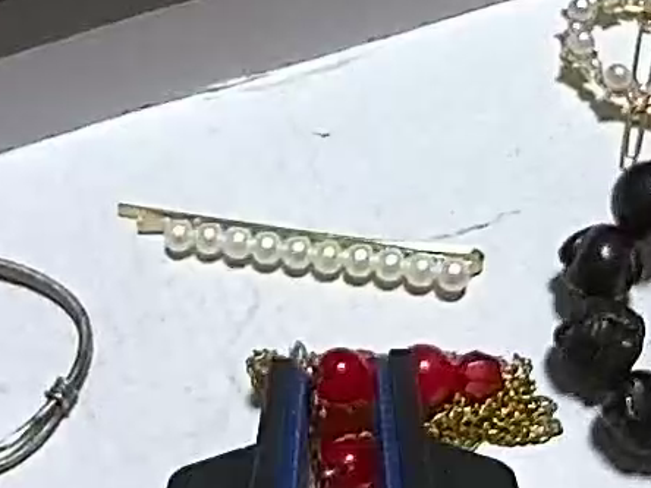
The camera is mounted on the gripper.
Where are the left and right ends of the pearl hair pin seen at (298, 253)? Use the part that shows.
(115, 224) and (483, 279)
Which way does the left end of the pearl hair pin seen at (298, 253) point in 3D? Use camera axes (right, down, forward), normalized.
x=-0.98, y=-0.14, z=0.13
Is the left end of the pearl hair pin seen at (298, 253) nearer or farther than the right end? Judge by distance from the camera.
Farther
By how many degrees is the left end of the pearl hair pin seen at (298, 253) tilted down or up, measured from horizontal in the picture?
Up by 8 deg
